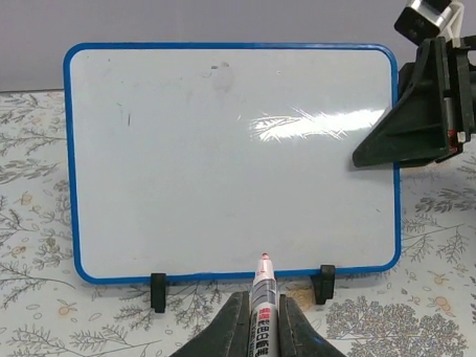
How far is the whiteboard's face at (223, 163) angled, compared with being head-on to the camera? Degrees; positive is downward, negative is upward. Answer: -10
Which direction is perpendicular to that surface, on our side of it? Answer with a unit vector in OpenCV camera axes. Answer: x=0.02, y=-0.13, z=-0.99
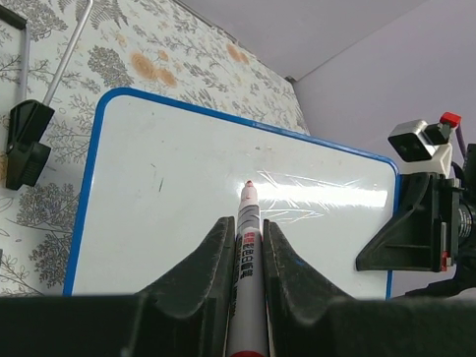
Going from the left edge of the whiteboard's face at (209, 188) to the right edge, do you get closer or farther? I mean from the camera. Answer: Farther
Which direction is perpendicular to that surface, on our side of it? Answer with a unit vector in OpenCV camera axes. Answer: x=0.42, y=-0.06, z=-0.91
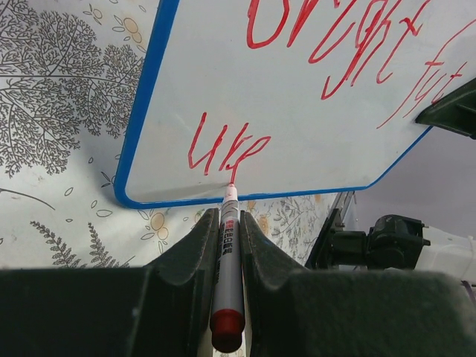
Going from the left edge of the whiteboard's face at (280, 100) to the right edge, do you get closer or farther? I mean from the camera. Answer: Farther
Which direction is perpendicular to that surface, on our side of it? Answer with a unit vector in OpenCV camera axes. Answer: x=0.45, y=0.70, z=-0.55
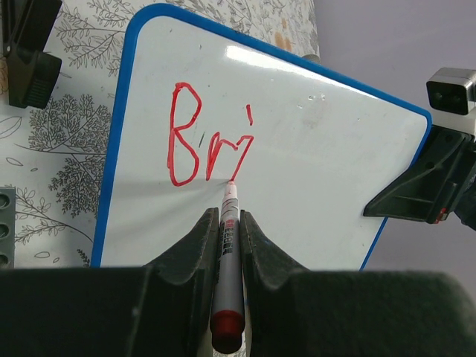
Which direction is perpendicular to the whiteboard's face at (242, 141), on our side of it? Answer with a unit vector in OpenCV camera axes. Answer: x=0.47, y=0.39, z=-0.79
